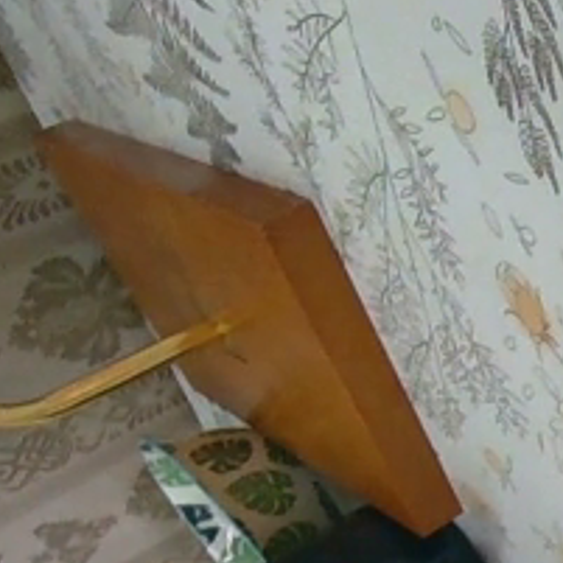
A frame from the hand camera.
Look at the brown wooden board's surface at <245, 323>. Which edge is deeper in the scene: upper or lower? the lower edge
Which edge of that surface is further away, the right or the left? the left edge
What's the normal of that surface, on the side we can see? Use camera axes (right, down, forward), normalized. x=-0.83, y=0.48, z=-0.28
